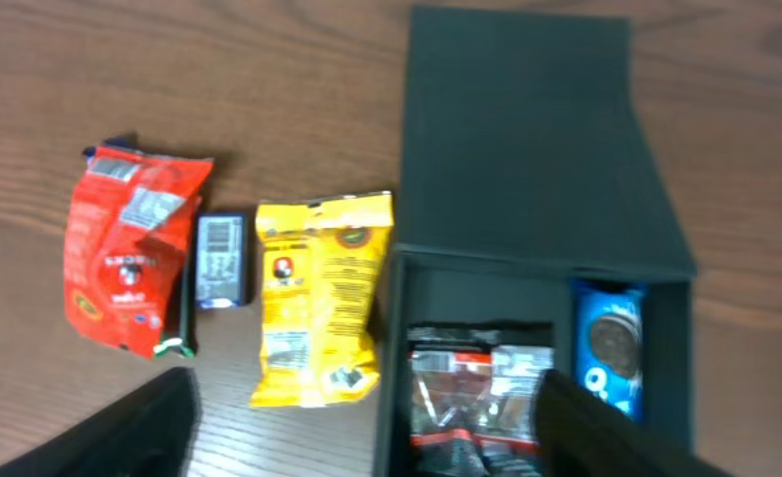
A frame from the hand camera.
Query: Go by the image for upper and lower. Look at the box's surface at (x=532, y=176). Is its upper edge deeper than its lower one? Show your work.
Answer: Normal (right, down, forward): (0.08, -0.57, -0.82)
Result: Yep
